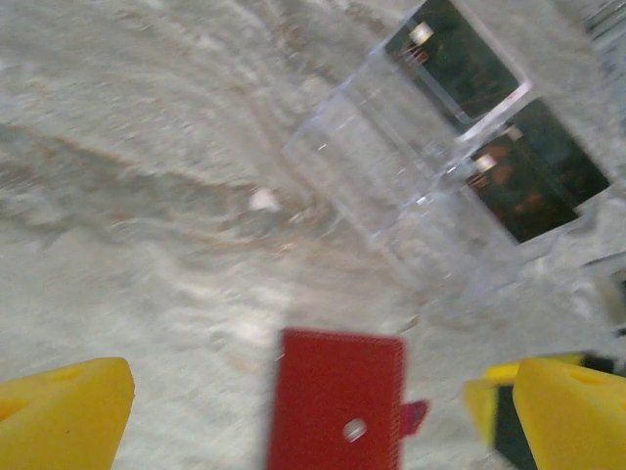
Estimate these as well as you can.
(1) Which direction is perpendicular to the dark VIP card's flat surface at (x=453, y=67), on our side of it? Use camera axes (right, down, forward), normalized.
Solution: x=-0.23, y=0.38, z=-0.90
